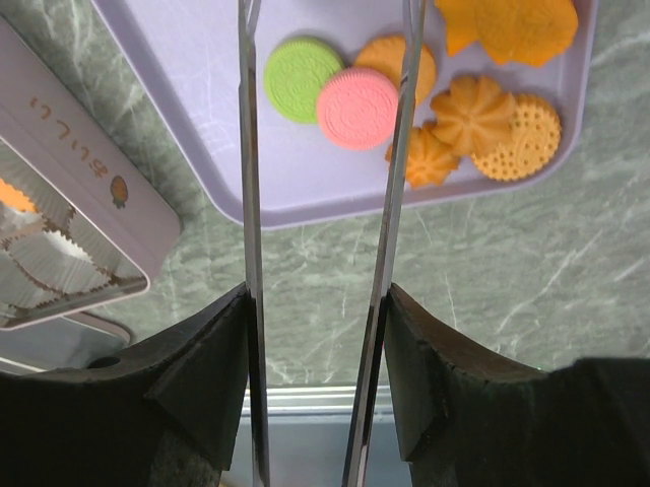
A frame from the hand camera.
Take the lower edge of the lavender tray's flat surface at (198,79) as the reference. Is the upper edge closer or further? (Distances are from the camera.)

Closer

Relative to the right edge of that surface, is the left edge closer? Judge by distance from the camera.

Nope

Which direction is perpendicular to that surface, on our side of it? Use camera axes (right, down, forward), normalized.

x=-0.09, y=0.69, z=-0.72

